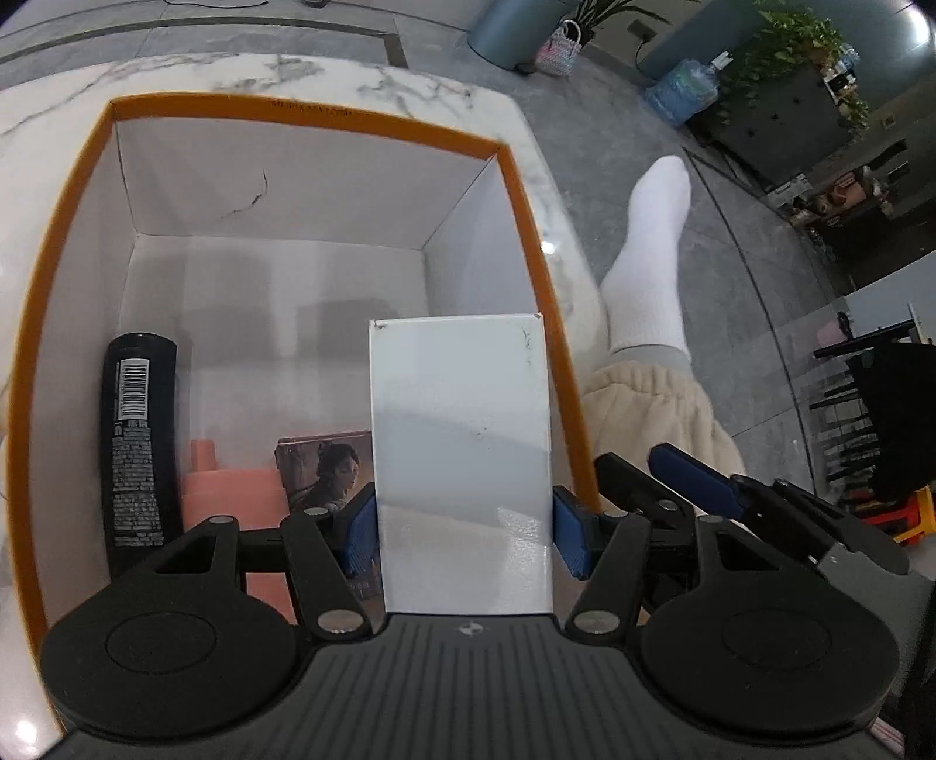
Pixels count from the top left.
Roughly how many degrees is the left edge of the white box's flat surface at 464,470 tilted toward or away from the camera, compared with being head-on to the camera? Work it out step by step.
Normal (right, down, forward): (-0.01, -0.08, -1.00)
Result: Away by 1 degree
